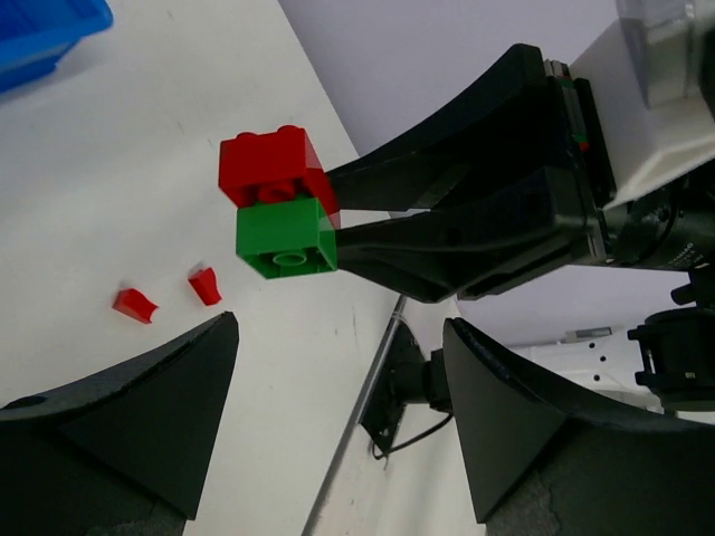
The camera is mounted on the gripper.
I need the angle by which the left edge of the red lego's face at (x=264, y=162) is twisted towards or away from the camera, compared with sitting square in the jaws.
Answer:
8 deg away
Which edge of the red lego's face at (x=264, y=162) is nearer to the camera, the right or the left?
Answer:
right
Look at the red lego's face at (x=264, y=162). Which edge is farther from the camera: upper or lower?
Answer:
upper
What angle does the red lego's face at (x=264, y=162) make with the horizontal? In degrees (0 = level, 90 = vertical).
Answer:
64 deg
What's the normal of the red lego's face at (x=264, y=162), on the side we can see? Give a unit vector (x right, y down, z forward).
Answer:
[-0.14, -0.26, -0.95]
